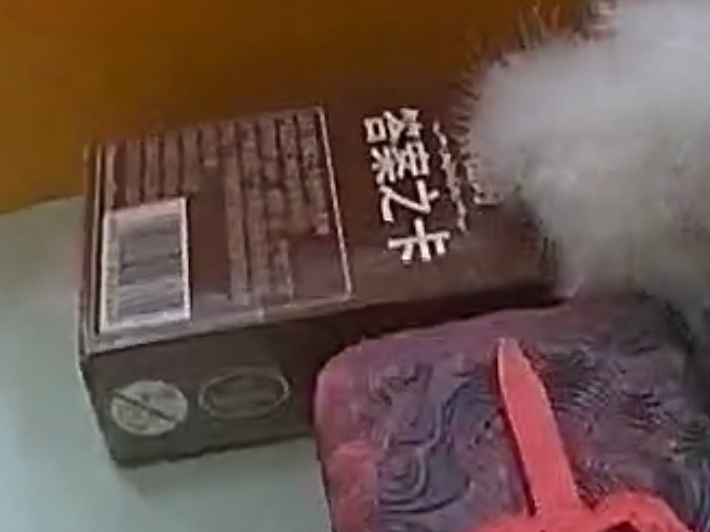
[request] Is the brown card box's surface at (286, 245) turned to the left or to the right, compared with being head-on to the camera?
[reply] left
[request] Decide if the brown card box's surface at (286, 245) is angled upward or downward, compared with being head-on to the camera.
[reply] up
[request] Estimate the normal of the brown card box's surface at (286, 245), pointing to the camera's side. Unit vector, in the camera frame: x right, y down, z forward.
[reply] [-0.11, -0.72, -0.69]
